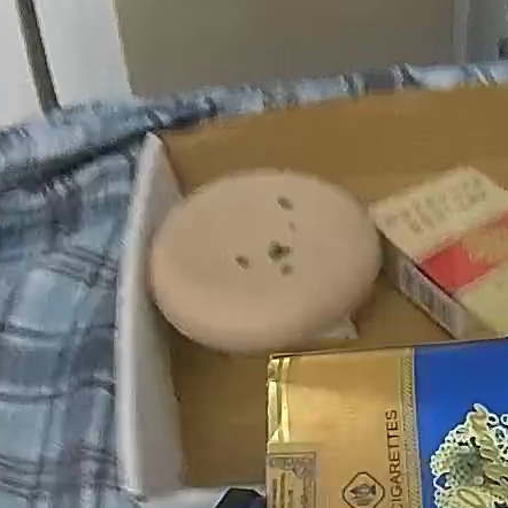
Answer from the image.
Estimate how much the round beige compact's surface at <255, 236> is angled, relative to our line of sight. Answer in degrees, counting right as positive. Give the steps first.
Normal (right, down, forward): [-0.10, -0.71, -0.70]
Result: -8
